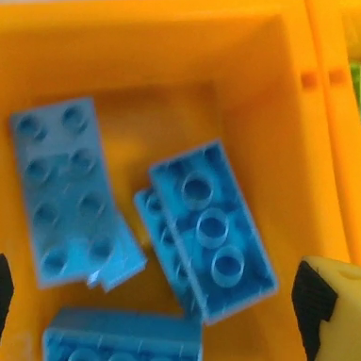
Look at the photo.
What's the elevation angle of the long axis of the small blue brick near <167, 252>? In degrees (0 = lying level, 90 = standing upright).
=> 0 degrees
